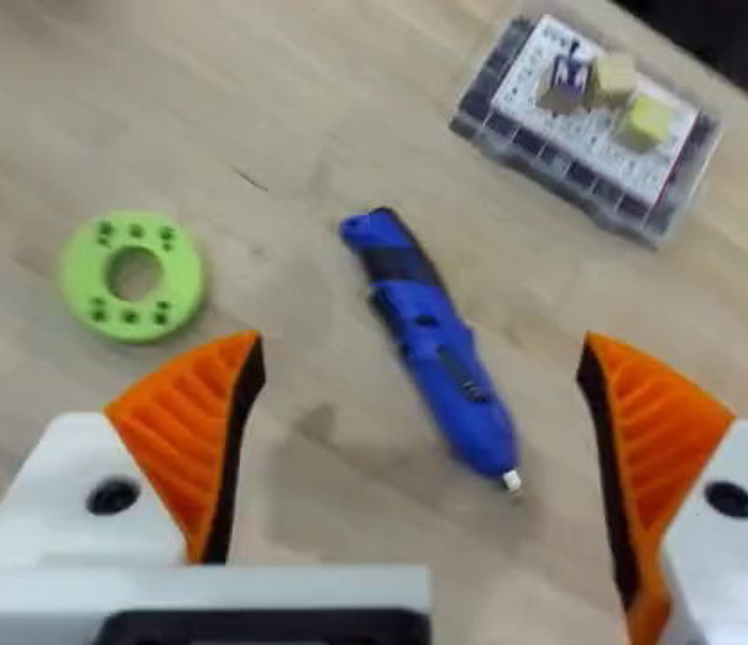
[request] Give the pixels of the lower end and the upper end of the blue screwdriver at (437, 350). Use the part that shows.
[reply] (512, 497) and (366, 209)
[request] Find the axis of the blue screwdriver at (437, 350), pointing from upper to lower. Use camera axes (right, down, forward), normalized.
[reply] (0.44, 0.89, -0.11)
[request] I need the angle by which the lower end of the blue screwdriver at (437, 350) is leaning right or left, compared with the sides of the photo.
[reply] right by 27 degrees
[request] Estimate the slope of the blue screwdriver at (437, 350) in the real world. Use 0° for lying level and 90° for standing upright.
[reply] 3 degrees
